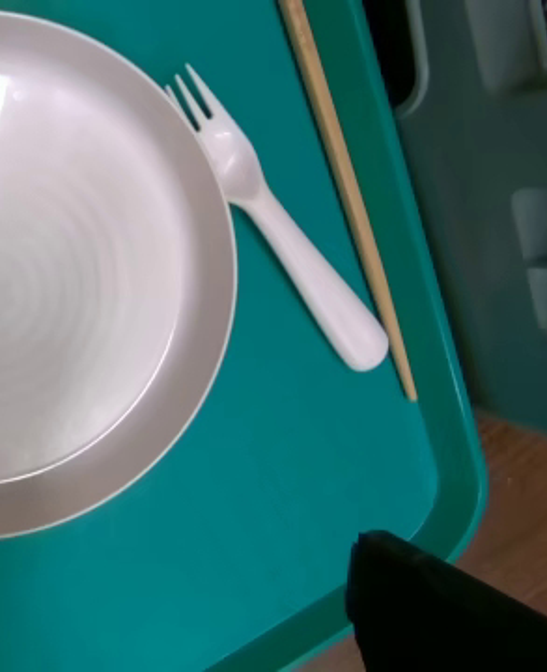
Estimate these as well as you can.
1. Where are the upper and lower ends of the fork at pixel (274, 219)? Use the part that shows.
(175, 75) and (374, 366)
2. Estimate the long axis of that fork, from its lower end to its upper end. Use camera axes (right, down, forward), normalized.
x=-0.49, y=-0.70, z=-0.52
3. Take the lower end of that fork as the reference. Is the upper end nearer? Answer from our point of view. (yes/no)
yes
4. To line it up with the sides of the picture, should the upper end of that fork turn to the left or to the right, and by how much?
turn it 34° right
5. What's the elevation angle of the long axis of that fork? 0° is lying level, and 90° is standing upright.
1°
